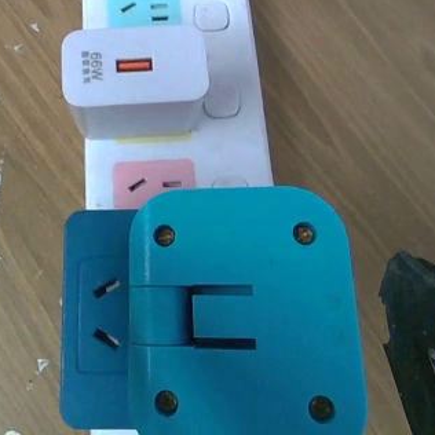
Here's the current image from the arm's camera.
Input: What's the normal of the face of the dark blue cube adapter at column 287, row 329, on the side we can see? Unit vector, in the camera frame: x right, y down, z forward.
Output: (0.07, -0.19, -0.98)
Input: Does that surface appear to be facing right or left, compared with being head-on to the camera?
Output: Right.
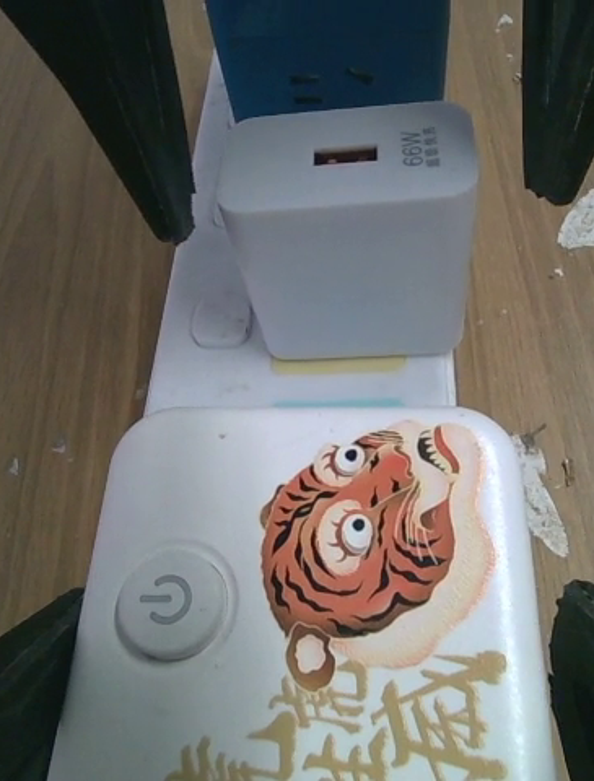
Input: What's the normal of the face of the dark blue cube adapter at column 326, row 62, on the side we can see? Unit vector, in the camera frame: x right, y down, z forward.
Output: (-0.03, 0.86, -0.52)
